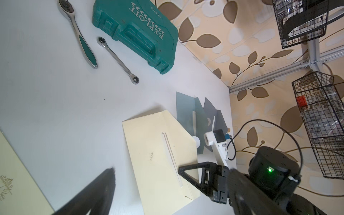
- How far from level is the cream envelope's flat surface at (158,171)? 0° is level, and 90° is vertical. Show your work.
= Normal (right, down, forward): [0.21, -0.30, -0.93]
Up: [0.66, -0.24, -0.71]
Result: 29 degrees
